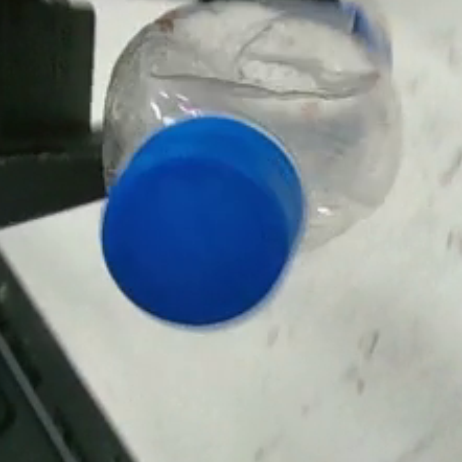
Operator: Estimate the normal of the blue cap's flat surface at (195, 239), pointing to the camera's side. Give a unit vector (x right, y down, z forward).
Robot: (-0.18, 0.19, -0.97)
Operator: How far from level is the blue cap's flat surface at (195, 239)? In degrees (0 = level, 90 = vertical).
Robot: 42 deg
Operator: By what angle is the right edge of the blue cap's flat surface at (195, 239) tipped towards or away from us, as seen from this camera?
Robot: 13 deg towards
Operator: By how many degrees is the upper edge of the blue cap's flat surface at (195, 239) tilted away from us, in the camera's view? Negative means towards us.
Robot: -12
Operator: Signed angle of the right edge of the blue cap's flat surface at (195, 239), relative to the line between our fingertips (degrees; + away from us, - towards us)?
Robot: -10
